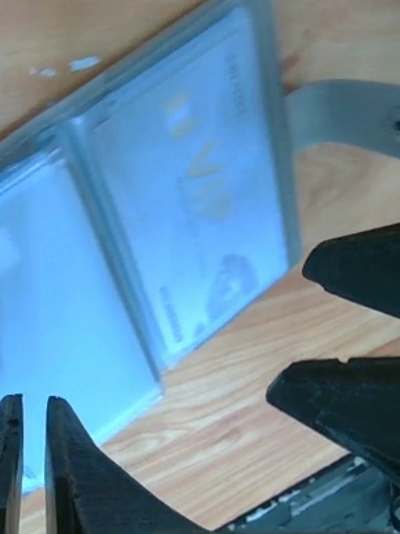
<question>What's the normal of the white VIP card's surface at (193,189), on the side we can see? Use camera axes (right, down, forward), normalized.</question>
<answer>x=0.70, y=0.29, z=-0.65</answer>
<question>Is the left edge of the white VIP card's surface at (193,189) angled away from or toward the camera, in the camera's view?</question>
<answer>toward</answer>
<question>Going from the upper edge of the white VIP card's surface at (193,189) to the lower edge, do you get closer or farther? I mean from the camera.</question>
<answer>farther</answer>
